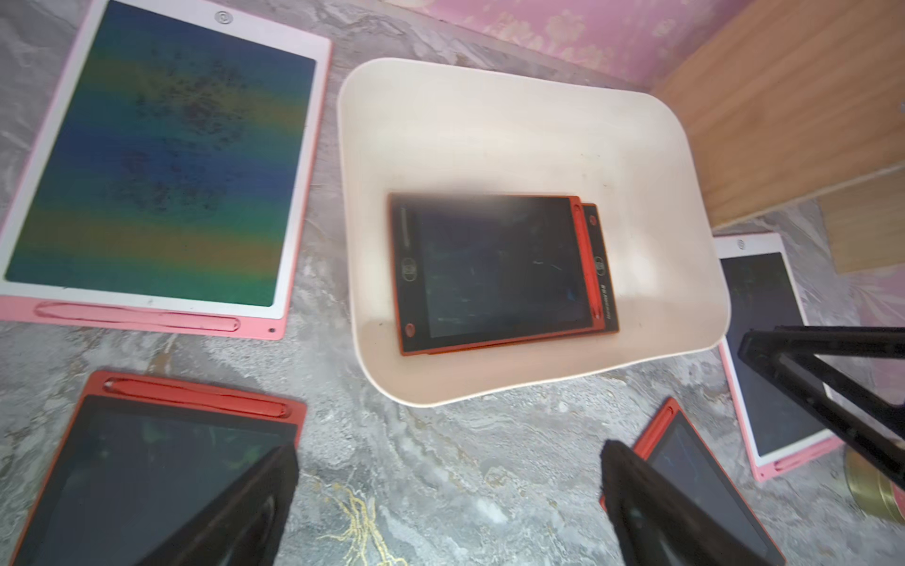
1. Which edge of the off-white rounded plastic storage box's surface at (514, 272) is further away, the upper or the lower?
Upper.
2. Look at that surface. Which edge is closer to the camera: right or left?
Left.
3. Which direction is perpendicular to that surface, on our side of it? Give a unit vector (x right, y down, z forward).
x=0.32, y=-0.18, z=-0.93
